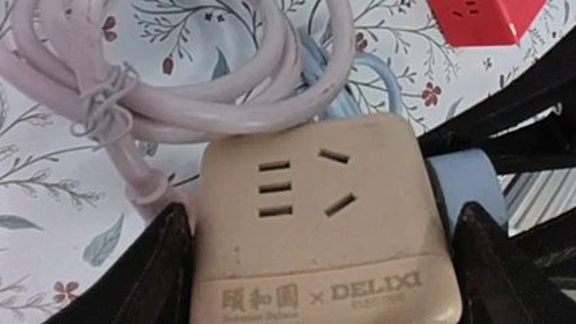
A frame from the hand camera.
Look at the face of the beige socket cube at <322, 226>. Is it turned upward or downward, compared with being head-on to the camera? upward
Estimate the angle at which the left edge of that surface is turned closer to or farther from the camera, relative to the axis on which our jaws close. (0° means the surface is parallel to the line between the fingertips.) 6° farther from the camera
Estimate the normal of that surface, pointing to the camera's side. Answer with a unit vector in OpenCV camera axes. (-0.16, -0.54, -0.83)
